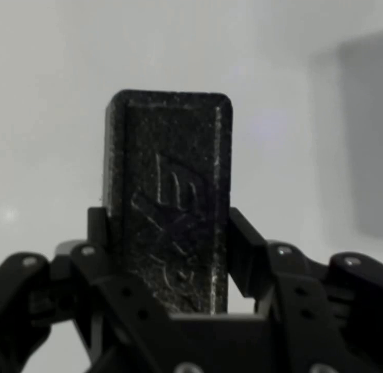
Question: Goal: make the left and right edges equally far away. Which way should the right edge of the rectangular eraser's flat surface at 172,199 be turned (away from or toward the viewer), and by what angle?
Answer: Turn it toward the viewer by 13 degrees.

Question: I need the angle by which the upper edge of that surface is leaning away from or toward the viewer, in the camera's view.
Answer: Away from the viewer by 2 degrees.

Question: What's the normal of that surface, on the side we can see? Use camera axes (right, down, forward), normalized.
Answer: [0.27, -0.06, -0.96]

